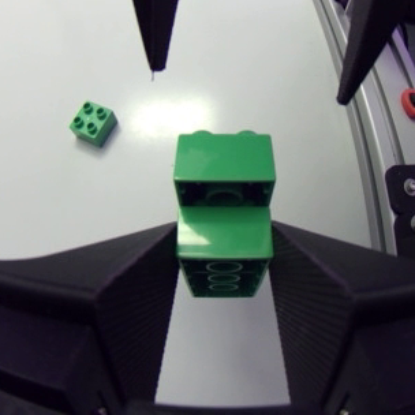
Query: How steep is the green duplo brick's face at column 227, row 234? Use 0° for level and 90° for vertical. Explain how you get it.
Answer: Normal (right, down, forward): [-0.03, -0.39, -0.92]
Up: [-0.02, -0.26, -0.97]
Result: 8 degrees.
